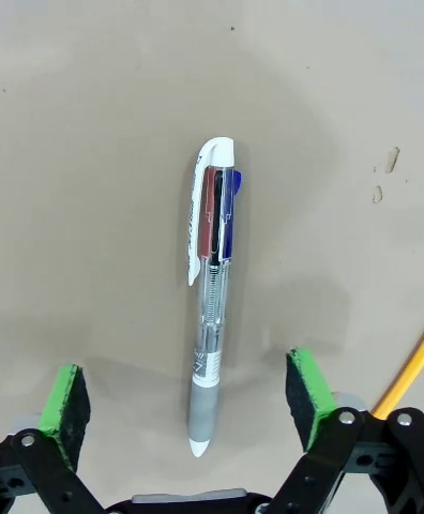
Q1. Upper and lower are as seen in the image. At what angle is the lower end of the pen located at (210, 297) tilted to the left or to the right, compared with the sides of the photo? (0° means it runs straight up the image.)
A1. 3 degrees left

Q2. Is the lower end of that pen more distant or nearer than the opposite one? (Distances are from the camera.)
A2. more distant

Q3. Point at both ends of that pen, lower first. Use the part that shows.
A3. (200, 456) and (215, 137)

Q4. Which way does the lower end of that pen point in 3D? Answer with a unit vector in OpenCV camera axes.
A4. x=-0.04, y=0.93, z=0.37

